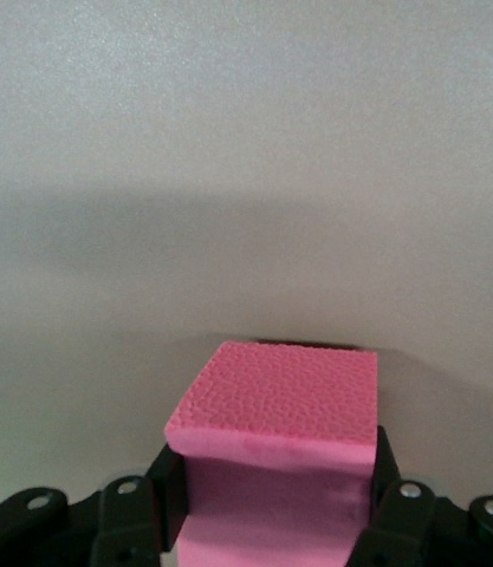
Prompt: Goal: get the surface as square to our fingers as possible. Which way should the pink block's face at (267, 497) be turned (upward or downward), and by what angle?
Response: Turn it 12° up

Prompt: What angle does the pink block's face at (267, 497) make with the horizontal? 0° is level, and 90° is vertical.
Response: 2°

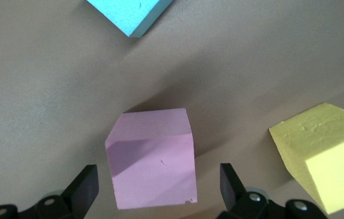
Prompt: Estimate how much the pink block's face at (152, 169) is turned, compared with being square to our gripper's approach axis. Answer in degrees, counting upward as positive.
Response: -7

